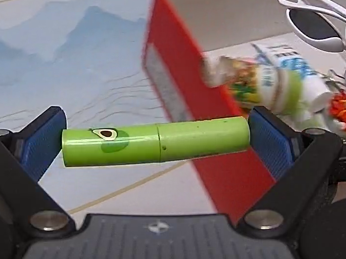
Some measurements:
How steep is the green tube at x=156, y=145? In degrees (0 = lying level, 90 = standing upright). 5°
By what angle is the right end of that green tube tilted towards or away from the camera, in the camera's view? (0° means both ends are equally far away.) away by 8°
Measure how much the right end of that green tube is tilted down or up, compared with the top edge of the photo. up by 5°
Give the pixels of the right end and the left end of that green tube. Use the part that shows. x=249, y=134 and x=62, y=150
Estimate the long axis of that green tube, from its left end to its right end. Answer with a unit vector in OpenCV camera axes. (0.98, -0.09, 0.17)
